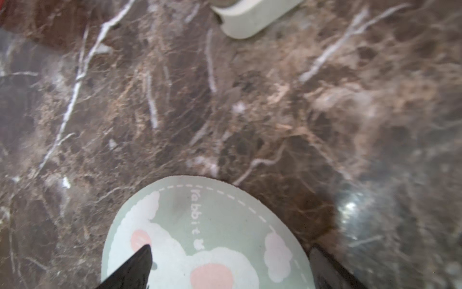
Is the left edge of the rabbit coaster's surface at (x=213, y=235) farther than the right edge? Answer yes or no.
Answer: Yes.
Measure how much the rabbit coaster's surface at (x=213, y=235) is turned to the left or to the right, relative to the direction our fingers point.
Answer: 17 deg to the left.
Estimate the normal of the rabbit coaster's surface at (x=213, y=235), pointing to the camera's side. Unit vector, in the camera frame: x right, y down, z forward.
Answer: [-0.26, 0.03, -0.97]
